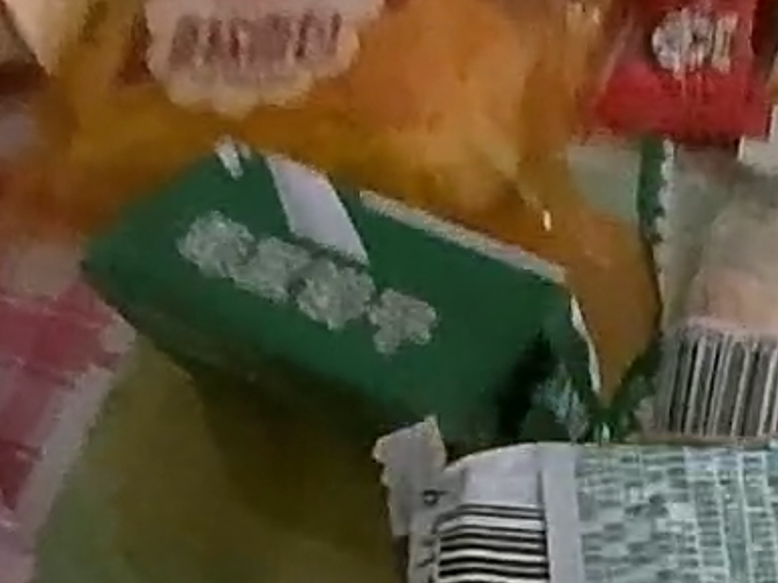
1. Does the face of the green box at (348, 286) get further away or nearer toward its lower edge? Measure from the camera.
Nearer
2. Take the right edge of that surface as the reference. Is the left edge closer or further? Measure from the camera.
Further
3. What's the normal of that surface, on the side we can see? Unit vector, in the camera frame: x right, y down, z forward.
[-0.33, -0.41, -0.85]
